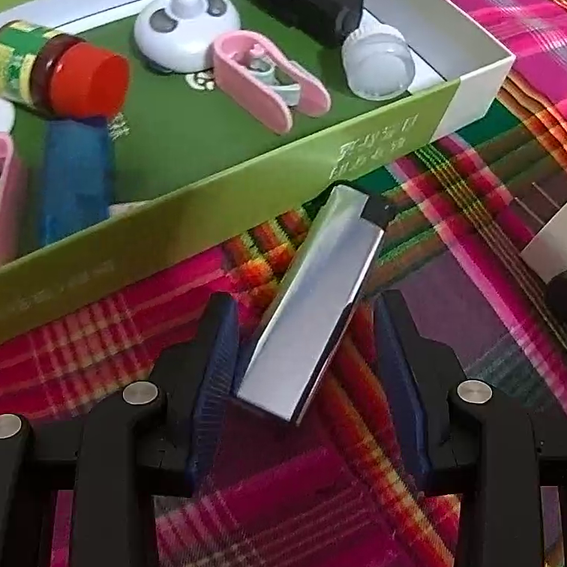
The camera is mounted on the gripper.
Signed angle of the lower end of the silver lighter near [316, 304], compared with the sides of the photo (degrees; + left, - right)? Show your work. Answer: Ends: lower [265, 415]; upper [365, 192]
Result: 24
